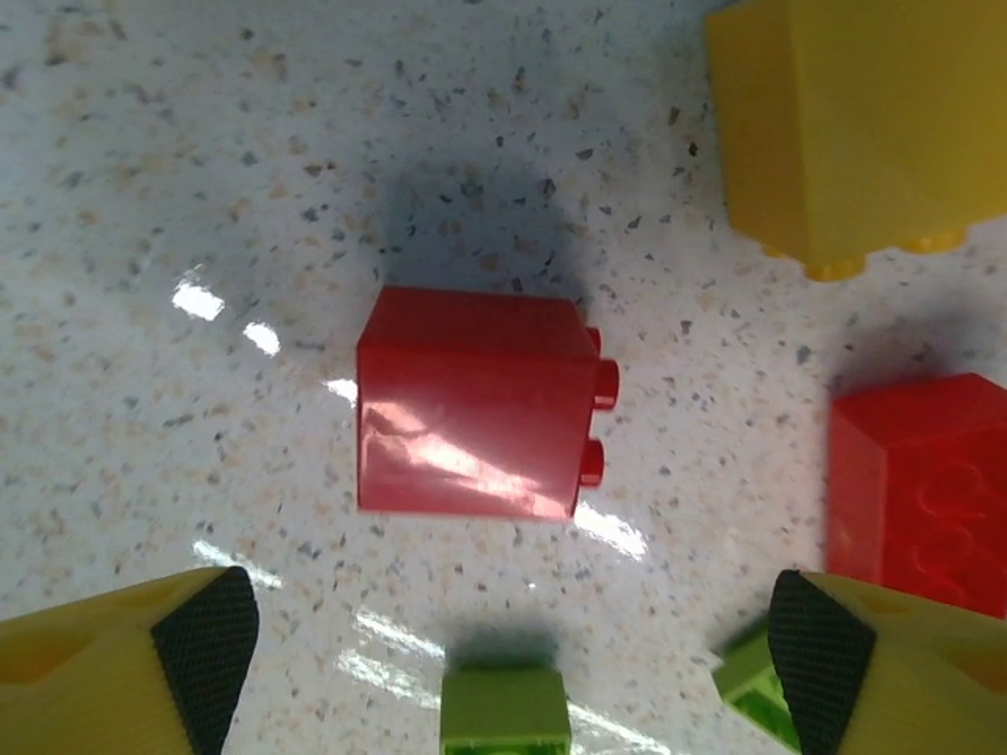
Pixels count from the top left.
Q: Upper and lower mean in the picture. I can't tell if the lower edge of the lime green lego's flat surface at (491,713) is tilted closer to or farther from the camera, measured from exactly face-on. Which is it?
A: closer to the camera
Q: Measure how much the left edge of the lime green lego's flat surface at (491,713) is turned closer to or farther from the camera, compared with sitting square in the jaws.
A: farther from the camera by 1 degree
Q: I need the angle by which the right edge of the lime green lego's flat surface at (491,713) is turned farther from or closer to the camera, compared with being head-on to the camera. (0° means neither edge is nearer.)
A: closer to the camera by 2 degrees
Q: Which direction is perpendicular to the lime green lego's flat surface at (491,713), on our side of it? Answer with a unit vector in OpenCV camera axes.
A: (-0.02, -0.93, -0.36)
